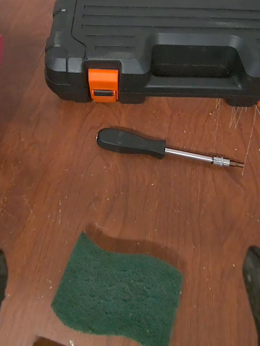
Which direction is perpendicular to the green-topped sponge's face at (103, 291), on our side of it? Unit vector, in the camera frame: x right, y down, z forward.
[0.06, -0.36, -0.93]
